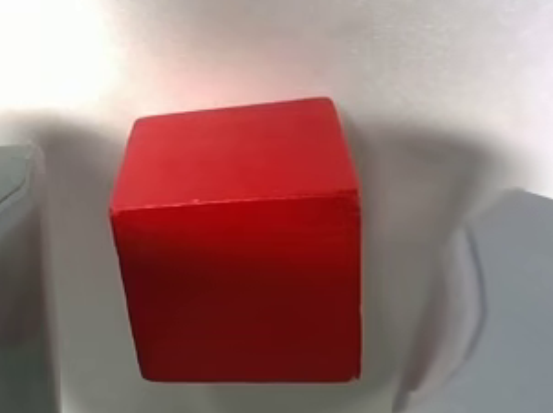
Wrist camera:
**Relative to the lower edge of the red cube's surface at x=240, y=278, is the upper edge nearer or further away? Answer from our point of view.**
nearer

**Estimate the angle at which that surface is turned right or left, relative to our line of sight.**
0°

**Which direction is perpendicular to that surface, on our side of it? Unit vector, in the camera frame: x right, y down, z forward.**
(0.05, 0.47, -0.88)

